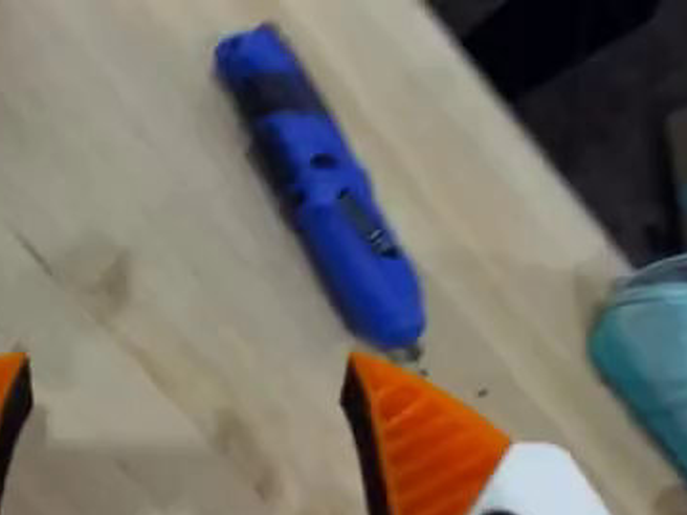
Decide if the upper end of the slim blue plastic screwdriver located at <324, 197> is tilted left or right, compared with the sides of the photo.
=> left
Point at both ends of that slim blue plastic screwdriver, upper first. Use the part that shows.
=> <240, 27> and <405, 361>
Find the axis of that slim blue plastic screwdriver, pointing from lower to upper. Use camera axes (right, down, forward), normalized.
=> [-0.44, -0.90, -0.04]
